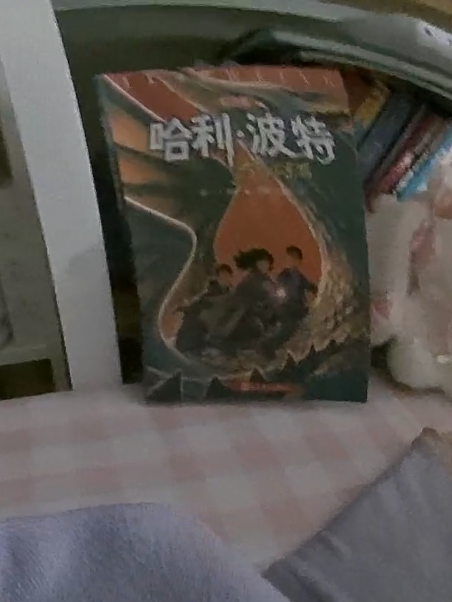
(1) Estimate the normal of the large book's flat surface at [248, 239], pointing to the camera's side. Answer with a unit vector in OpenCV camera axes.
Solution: [0.08, 0.14, -0.99]
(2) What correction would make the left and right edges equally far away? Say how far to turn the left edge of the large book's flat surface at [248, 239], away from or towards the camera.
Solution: turn it 7° away from the camera
